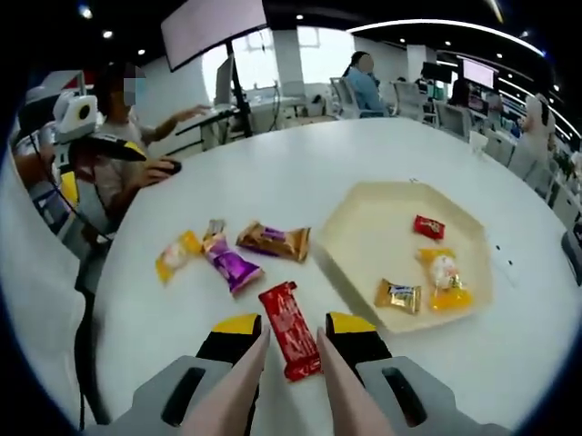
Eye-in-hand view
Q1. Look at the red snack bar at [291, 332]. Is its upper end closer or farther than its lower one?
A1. Farther.

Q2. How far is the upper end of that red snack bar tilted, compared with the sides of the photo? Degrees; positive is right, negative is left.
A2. -24

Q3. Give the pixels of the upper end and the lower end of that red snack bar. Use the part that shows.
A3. [271, 286] and [312, 375]

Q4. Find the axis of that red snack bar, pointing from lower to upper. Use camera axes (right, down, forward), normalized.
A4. [-0.37, -0.60, 0.70]

